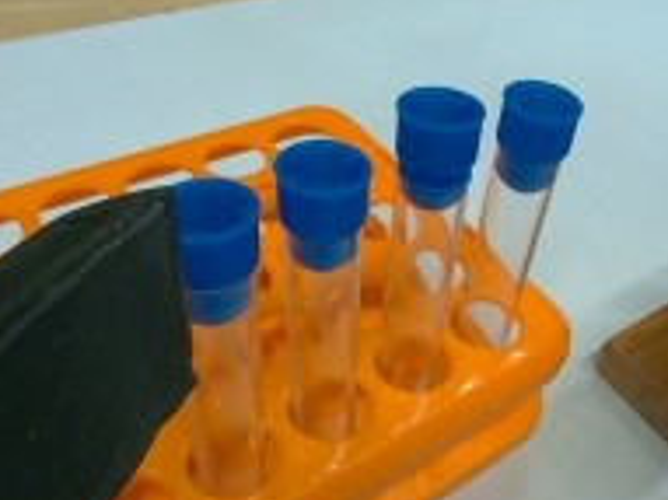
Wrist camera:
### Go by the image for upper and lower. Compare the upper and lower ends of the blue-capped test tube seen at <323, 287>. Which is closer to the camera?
Upper.

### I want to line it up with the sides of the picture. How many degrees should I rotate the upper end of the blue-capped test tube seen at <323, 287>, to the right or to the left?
0 degrees.

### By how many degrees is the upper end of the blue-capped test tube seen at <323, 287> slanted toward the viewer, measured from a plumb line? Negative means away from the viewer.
-2

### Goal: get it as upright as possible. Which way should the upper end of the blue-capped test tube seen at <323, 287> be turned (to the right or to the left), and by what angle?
Turn it right by 1 degree.

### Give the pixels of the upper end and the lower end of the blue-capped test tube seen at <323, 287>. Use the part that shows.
<323, 141> and <323, 440>

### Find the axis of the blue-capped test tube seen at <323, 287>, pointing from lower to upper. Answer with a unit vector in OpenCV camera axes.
[0.00, -0.75, -0.66]

